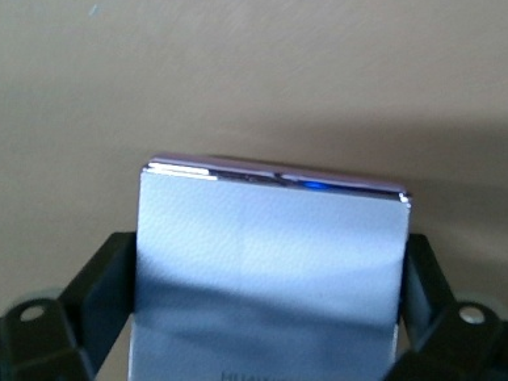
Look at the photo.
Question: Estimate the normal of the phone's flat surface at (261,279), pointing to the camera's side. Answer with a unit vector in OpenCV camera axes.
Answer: [-0.15, 0.25, -0.96]

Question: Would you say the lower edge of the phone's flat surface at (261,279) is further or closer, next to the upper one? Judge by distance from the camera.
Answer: Further

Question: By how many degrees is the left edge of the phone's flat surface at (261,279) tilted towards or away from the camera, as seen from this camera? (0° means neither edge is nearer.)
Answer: 8 degrees away

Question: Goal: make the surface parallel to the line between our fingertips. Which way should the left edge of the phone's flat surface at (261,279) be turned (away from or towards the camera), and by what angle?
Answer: Turn it 3 degrees towards the camera

